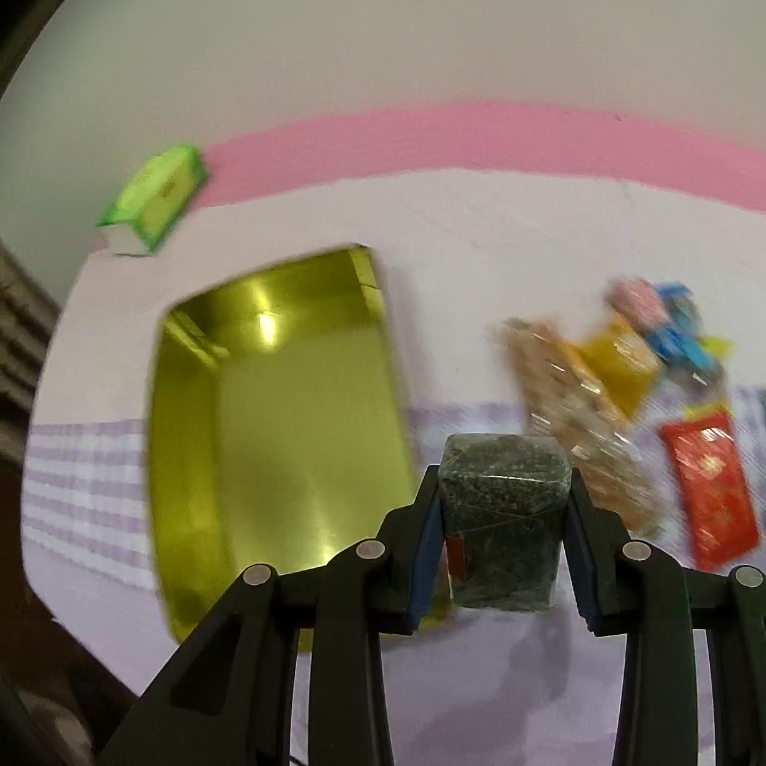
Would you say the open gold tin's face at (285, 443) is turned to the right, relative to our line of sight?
No.

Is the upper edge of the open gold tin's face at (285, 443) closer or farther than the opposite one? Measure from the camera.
Farther.

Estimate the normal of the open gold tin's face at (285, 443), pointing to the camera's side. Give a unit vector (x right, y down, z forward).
(-0.15, -0.41, -0.90)

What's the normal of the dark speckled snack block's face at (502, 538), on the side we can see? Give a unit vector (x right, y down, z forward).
(-0.34, 0.26, -0.91)

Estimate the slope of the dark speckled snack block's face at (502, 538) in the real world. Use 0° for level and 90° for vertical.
41 deg.

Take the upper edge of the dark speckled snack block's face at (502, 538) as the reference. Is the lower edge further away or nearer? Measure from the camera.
Further away.

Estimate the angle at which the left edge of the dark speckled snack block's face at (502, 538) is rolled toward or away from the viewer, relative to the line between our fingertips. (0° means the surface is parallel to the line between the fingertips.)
3 deg away.

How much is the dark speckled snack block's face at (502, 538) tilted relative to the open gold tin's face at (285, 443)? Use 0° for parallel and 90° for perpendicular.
41 deg.

